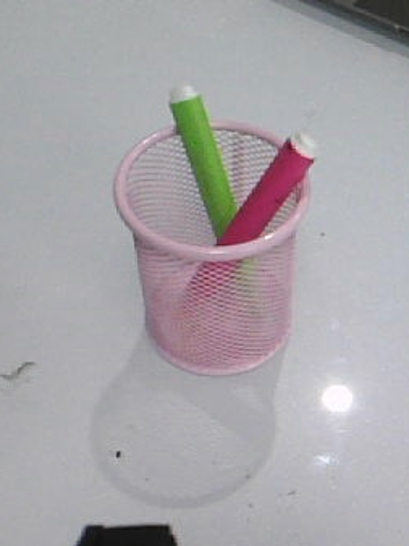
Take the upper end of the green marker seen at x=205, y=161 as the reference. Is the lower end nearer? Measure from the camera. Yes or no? no
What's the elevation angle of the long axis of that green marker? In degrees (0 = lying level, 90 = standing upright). 58 deg
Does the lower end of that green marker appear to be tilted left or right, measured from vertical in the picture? right
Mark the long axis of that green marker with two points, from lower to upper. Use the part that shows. x=230, y=232 and x=179, y=85
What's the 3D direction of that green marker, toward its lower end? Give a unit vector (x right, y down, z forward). [0.33, 0.89, 0.33]
